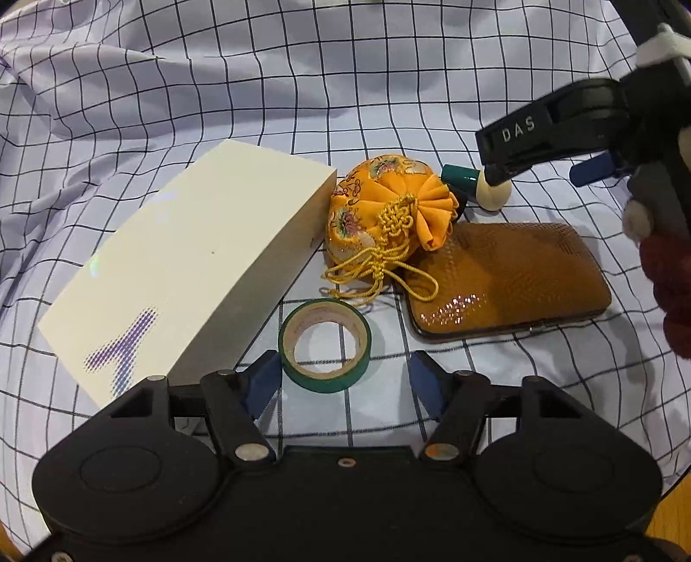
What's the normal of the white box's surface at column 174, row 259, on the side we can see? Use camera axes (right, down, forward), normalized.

x=0.07, y=-0.58, z=-0.81

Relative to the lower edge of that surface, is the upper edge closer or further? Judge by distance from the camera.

Further

